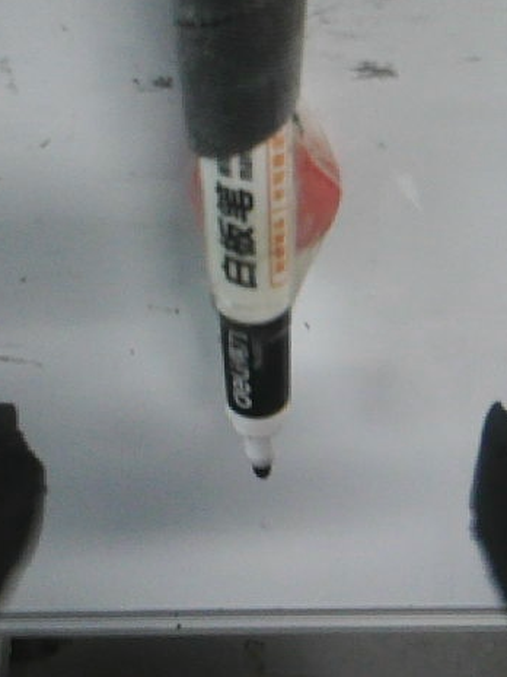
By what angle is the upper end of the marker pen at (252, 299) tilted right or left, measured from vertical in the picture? 2 deg left
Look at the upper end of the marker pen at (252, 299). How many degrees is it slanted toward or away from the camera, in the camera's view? 46 deg toward
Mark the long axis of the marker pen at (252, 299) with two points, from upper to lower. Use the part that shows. (246, 121) and (259, 477)
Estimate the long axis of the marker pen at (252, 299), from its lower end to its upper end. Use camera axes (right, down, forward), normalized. [-0.03, -0.70, -0.71]
